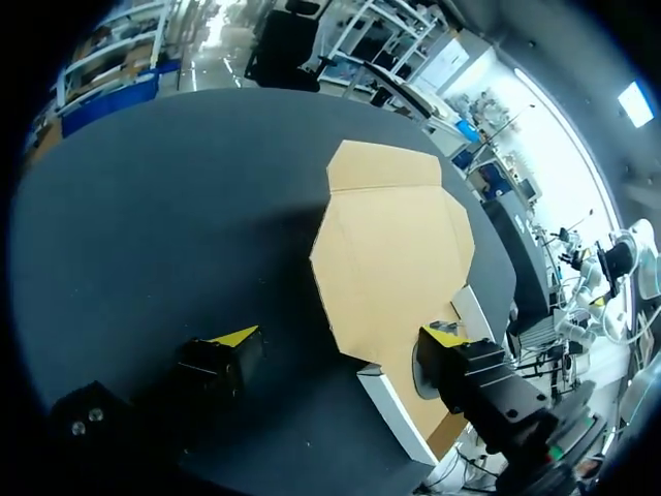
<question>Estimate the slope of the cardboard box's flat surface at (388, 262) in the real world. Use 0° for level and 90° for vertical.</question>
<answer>21°.</answer>
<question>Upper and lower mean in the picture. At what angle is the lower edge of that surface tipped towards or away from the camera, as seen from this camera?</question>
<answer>7° towards the camera.</answer>
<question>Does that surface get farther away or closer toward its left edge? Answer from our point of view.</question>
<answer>Closer.</answer>
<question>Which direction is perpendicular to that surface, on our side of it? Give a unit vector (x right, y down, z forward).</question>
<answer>x=0.57, y=-0.13, z=-0.82</answer>
